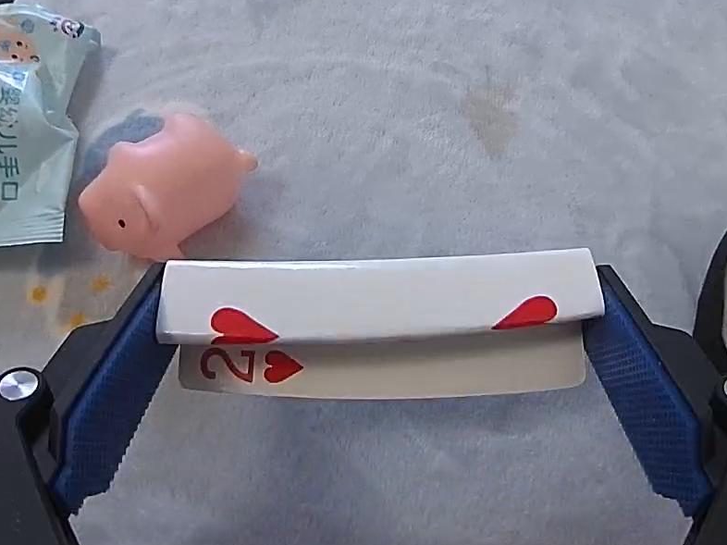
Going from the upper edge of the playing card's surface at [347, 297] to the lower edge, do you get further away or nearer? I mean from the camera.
nearer

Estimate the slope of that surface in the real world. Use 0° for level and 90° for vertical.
5°

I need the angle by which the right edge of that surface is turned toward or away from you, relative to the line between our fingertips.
away from me by 2°

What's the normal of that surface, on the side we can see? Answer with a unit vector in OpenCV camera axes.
[0.00, -0.37, -0.93]

